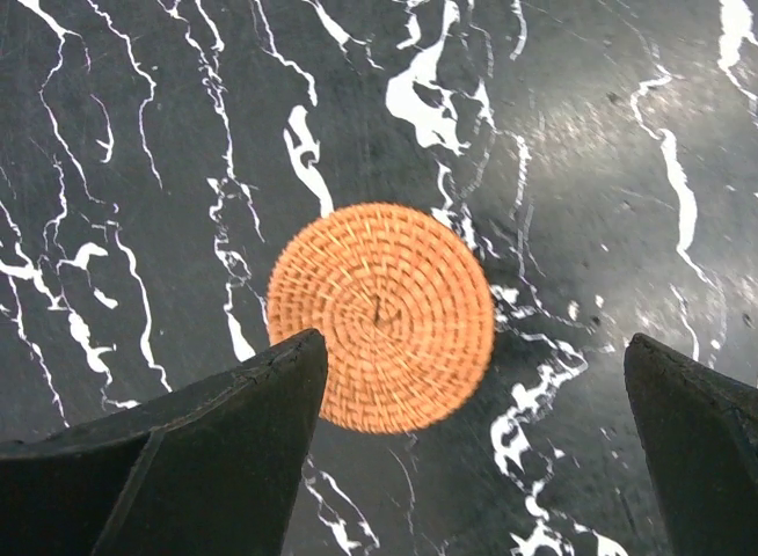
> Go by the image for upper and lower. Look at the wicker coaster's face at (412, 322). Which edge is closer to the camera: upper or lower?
upper
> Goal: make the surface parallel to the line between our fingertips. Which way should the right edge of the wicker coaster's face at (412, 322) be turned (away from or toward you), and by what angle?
turn it 2° away from me
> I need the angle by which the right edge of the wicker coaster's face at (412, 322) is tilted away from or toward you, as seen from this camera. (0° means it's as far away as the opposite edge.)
10° toward
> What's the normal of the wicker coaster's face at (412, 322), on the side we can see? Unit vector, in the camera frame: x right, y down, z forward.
[-0.23, 0.12, -0.97]
